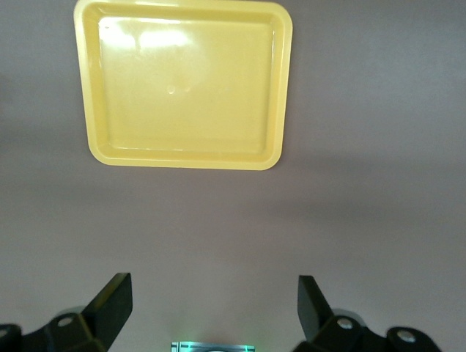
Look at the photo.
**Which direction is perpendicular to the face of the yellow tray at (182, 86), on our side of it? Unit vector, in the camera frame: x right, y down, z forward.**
(0.01, 0.30, -0.95)

